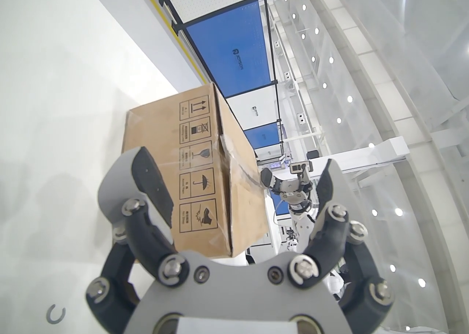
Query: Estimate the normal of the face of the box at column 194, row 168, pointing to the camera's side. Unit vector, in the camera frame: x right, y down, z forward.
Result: [-0.28, -0.24, -0.93]
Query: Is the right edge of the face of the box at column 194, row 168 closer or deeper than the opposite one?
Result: Closer.
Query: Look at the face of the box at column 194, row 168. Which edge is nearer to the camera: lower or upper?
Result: The lower edge.
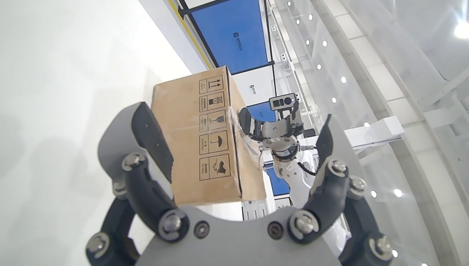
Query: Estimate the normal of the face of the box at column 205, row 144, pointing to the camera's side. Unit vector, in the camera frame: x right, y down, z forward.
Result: [-0.20, -0.28, -0.94]
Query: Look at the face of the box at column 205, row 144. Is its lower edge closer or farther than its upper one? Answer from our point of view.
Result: Closer.
